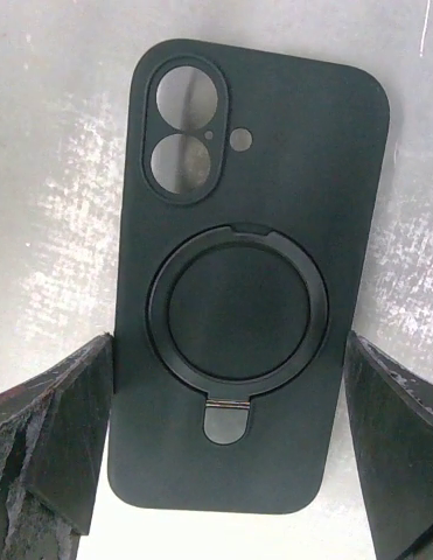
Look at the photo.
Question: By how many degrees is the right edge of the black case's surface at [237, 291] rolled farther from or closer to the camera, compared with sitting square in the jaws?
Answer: Closer to the camera by 1°

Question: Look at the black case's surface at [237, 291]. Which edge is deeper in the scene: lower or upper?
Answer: The lower edge

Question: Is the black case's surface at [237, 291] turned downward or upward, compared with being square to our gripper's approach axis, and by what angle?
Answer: Upward by 38°

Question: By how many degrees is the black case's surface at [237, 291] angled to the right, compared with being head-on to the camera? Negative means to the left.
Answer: -1

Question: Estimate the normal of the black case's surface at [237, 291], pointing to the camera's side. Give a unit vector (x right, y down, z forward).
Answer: x=-0.06, y=0.19, z=-0.98

